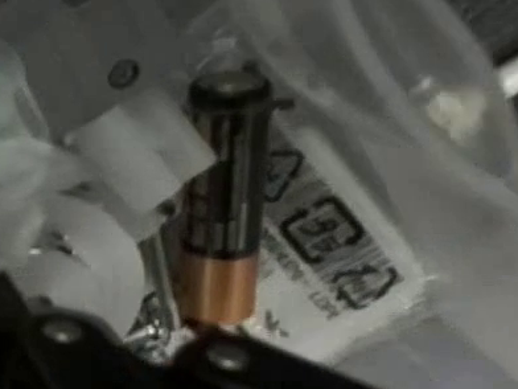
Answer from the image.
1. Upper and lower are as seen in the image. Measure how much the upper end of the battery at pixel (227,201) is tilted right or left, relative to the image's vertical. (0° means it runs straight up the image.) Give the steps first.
Ends: upper (243,70); lower (212,328)
Result: right by 7°
